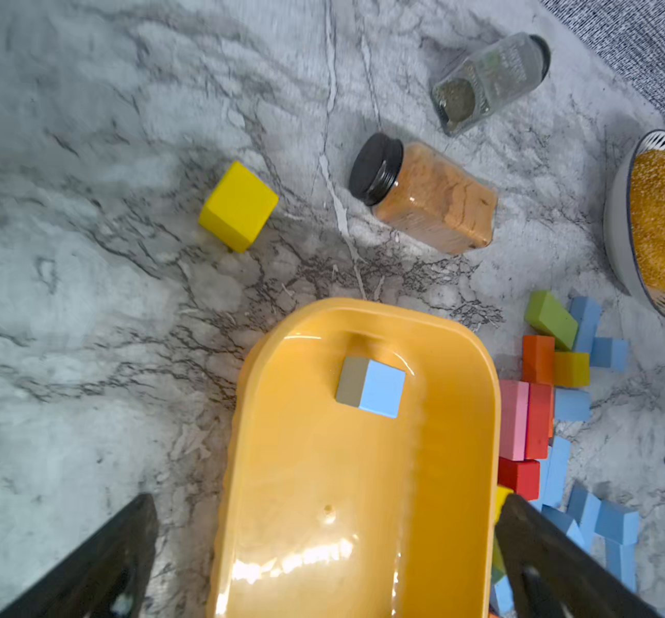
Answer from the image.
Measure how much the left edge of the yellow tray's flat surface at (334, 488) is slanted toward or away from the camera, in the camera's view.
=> 30° toward.
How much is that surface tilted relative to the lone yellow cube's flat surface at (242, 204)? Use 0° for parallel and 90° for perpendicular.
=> 1°.
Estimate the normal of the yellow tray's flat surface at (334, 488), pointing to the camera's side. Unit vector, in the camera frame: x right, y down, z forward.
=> [0.47, -0.02, -0.88]
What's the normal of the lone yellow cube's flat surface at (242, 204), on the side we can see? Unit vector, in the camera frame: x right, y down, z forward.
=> [0.46, -0.02, -0.89]
